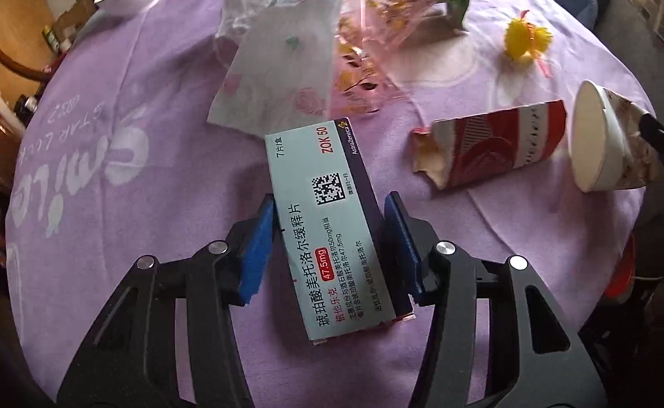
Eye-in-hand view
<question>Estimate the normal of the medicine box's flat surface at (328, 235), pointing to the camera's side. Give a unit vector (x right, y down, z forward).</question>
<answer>(-0.03, -0.31, -0.95)</answer>
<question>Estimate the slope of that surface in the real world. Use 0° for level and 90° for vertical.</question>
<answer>1 degree</answer>
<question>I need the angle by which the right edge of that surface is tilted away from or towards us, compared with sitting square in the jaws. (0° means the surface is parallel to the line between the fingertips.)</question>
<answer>towards us by 2 degrees</answer>
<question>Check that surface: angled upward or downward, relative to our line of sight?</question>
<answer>upward</answer>
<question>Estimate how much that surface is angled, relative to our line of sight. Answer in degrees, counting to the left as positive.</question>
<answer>2</answer>
